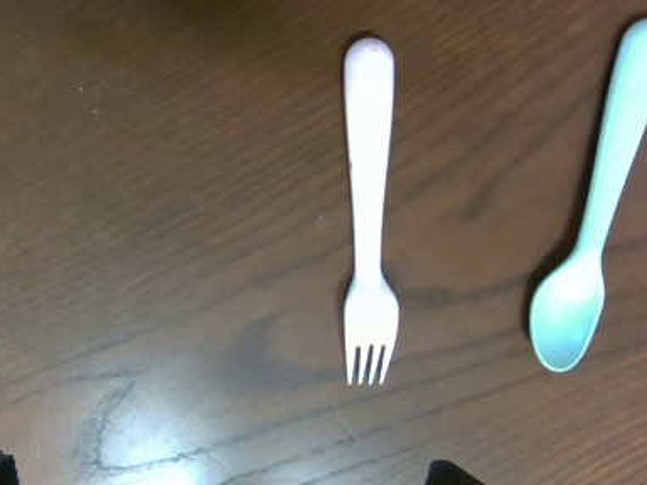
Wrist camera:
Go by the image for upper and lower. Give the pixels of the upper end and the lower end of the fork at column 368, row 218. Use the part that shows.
column 366, row 38 and column 370, row 383
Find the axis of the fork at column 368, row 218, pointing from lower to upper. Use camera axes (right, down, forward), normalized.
(-0.03, -1.00, -0.08)
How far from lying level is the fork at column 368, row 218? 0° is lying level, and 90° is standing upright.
1 deg
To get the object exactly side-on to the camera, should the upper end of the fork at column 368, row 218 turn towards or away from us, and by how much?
turn it away from us by 3 deg
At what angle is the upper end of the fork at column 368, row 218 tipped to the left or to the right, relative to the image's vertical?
to the left by 1 deg
